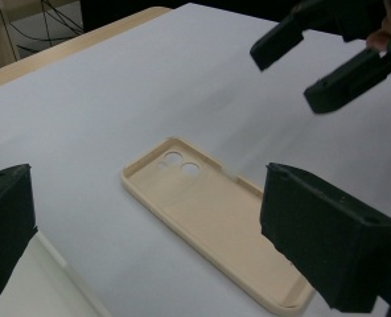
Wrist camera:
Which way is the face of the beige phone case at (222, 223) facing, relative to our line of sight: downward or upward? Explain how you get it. Normal (right, down, forward): x=0.13, y=-0.71, z=-0.69
Result: Up.
